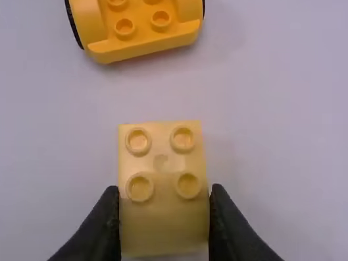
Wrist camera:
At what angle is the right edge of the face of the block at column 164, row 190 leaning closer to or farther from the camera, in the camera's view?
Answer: 1 deg farther
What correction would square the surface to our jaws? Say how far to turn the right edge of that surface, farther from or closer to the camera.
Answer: Turn it 2 deg closer to the camera
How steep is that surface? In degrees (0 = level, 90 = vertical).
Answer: 6 deg
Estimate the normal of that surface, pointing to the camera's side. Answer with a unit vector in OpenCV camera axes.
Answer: (0.06, -0.16, -0.99)
